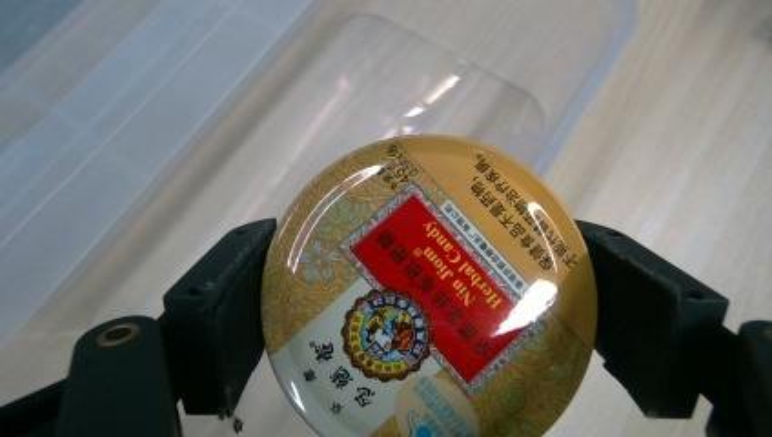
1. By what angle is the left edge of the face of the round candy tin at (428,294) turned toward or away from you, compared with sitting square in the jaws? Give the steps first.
Normal (right, down, forward): [0.00, -0.12, -0.99]
Line between the fingertips: [1.00, 0.00, 0.00]
Result: 0 degrees.
